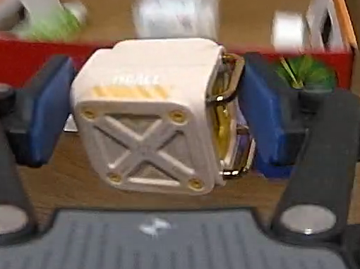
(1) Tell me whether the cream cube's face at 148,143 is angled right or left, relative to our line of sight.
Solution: left
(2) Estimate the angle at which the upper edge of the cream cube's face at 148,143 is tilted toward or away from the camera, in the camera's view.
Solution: 42 degrees toward the camera
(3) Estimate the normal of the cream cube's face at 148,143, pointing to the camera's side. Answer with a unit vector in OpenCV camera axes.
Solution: (-0.20, 0.64, -0.74)
